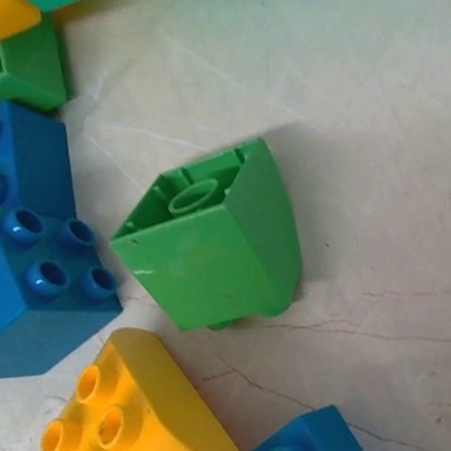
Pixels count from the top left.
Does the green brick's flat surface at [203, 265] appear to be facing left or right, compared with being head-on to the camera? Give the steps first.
Normal (right, down, forward): (-0.29, 0.54, -0.79)
Result: left
